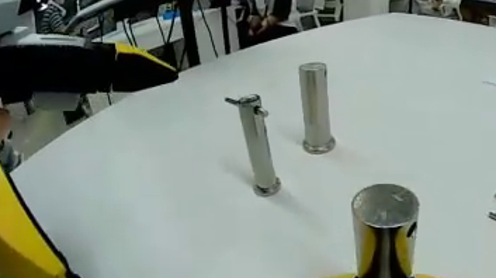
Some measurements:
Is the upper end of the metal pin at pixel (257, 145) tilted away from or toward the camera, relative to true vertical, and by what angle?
0 degrees
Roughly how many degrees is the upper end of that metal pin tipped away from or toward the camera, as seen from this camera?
31 degrees toward
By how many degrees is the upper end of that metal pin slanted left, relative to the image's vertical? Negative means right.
12
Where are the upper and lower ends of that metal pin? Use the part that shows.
(248, 93) and (269, 195)
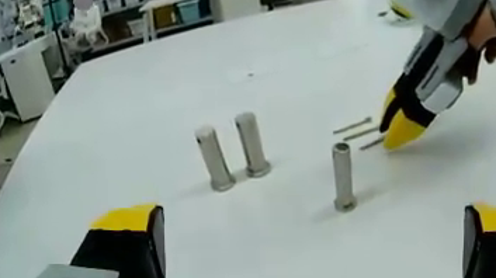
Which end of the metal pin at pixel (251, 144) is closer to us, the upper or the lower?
upper
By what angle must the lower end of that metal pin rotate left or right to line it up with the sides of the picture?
turn it 15 degrees left
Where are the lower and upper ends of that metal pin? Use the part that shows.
(260, 176) and (243, 113)
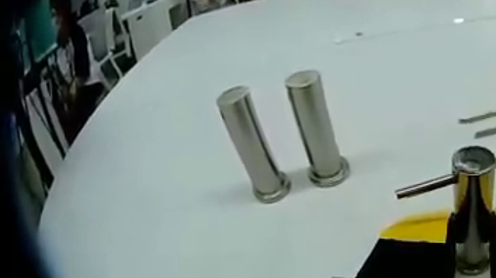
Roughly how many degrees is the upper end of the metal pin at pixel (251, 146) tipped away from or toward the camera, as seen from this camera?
32 degrees toward
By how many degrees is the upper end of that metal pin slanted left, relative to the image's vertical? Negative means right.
22
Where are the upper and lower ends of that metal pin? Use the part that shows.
(230, 88) and (277, 200)
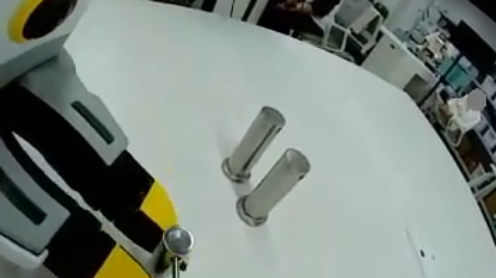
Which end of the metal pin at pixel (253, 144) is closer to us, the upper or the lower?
upper
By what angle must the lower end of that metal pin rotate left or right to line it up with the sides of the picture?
turn it 34 degrees right
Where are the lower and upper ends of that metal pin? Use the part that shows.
(229, 179) and (276, 109)
